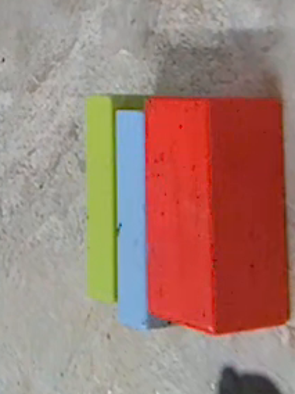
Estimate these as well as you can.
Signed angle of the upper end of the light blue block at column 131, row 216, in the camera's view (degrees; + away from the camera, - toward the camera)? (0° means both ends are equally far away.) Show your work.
Ends: upper column 129, row 111; lower column 133, row 328
Axis, lower to upper (right, down, forward): (0.00, -0.99, -0.10)
Result: -7
